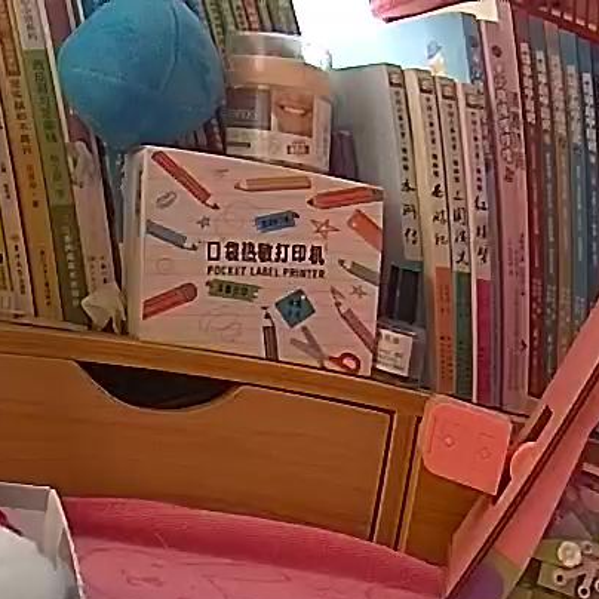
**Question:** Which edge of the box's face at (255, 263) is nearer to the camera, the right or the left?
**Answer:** The left edge.

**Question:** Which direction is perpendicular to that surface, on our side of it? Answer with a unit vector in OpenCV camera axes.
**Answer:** [0.31, 0.03, -0.95]

